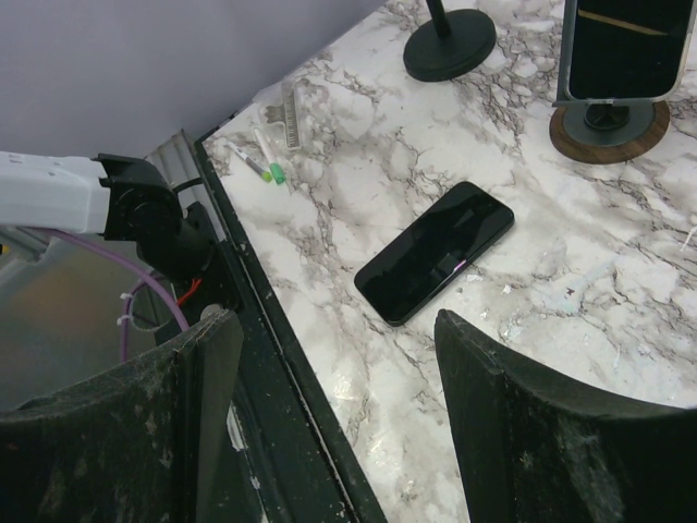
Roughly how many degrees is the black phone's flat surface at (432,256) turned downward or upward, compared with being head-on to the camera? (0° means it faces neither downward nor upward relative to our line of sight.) 29° up.
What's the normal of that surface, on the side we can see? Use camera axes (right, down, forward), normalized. x=-0.42, y=-0.46, z=-0.78
